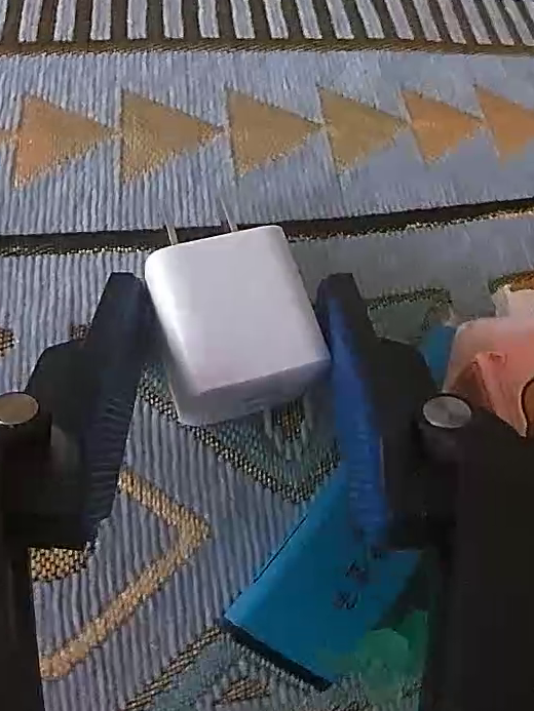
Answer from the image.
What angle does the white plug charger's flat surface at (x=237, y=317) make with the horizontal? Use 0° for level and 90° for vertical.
6°.
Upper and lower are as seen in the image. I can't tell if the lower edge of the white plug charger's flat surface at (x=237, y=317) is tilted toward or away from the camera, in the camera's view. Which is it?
Toward the camera.
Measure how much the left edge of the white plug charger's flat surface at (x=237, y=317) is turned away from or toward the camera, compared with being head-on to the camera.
6° toward the camera.
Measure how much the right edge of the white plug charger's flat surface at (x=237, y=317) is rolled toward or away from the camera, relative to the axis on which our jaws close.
4° away from the camera.
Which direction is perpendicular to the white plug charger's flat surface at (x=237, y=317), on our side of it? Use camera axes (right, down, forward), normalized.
[0.14, -0.22, -0.96]
